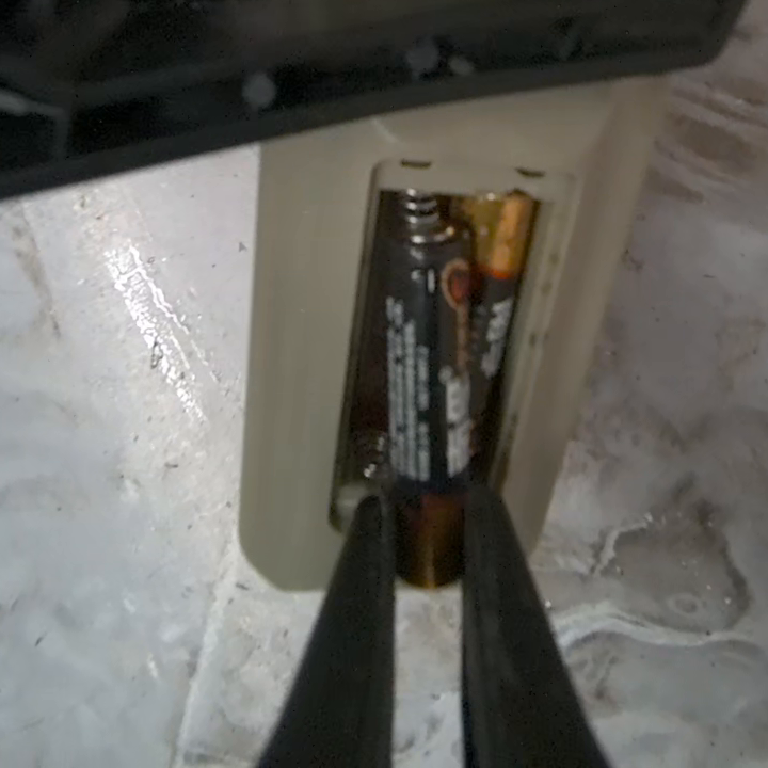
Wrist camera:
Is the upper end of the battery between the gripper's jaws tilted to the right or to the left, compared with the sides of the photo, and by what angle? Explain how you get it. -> Ends: upper column 423, row 190; lower column 431, row 587
Result: 1 degree left
